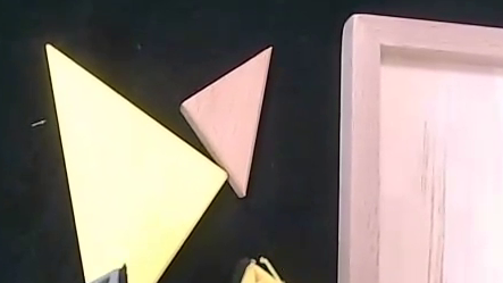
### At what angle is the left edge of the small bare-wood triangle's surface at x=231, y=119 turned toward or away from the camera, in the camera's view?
15 degrees toward

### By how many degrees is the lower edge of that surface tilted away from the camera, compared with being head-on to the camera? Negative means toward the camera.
-16

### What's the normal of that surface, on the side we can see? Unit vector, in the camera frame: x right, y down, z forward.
(0.28, -0.23, -0.93)

